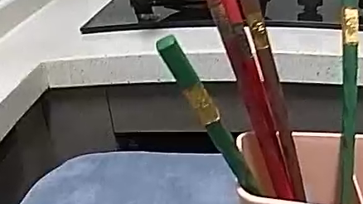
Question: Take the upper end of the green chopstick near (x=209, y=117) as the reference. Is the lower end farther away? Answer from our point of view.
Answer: Yep.

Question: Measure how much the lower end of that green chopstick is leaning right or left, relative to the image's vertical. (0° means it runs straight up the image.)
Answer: Right by 31°.

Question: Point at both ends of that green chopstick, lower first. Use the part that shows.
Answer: (x=256, y=197) and (x=161, y=38)

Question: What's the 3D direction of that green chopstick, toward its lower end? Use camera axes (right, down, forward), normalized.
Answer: (0.44, 0.70, 0.56)

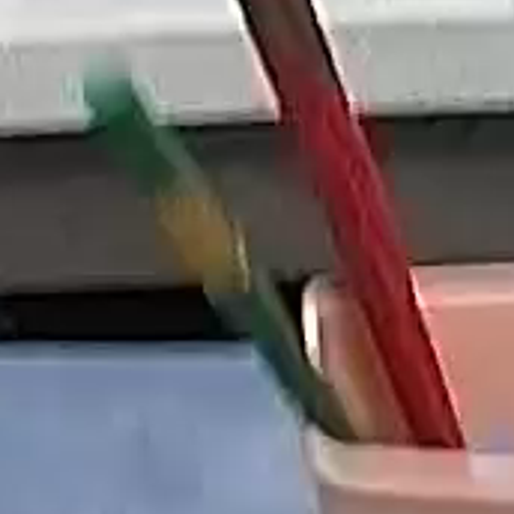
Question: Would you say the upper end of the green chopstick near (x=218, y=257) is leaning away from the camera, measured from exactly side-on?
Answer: Nope.

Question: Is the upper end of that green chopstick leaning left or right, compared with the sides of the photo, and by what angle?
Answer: Left by 33°.

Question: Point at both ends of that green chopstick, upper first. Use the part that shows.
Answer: (x=96, y=71) and (x=340, y=444)

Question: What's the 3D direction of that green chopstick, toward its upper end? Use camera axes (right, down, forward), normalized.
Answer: (-0.43, -0.67, -0.60)

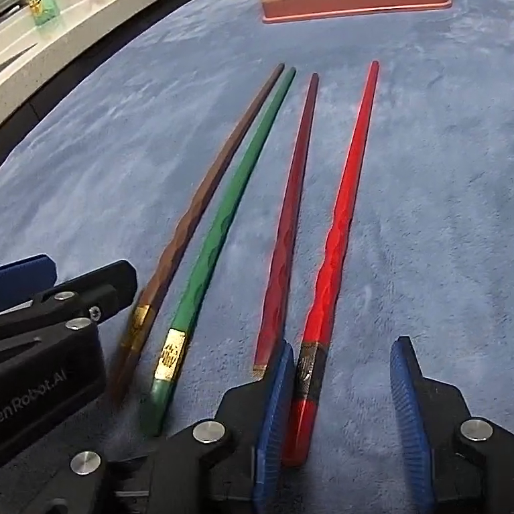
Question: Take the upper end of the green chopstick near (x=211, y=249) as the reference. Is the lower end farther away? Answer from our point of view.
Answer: Nope.

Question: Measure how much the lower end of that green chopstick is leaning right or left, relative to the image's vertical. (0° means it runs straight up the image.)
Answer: Left by 22°.

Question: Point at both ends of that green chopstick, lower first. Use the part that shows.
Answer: (x=148, y=436) and (x=293, y=68)

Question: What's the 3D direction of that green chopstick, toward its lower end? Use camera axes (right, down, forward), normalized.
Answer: (-0.24, 0.78, -0.58)

